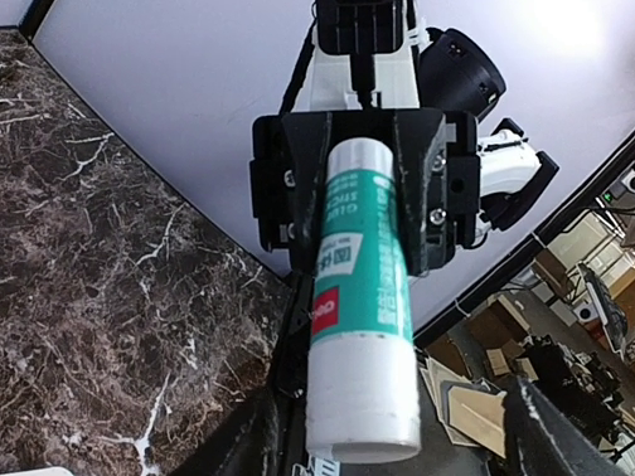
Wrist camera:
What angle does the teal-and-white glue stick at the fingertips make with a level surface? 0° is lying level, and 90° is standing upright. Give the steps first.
Ends: upper (357, 137); lower (364, 463)
Axis, lower to upper (right, down, forward): x=0.05, y=-0.77, z=0.63
Up: x=0.65, y=-0.65, z=-0.39
Result: 17 deg
